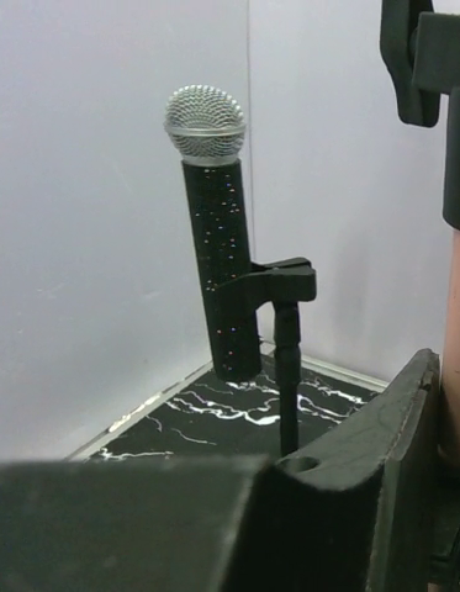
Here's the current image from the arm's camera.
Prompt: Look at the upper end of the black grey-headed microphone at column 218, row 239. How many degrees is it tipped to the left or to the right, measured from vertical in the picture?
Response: to the left by 6°

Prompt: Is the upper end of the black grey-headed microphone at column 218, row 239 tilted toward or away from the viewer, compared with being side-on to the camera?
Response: toward the viewer

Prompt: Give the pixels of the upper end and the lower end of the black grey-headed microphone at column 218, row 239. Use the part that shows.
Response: column 201, row 85 and column 235, row 382

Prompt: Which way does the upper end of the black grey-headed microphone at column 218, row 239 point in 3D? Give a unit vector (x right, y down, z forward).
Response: (-0.09, -0.90, -0.42)

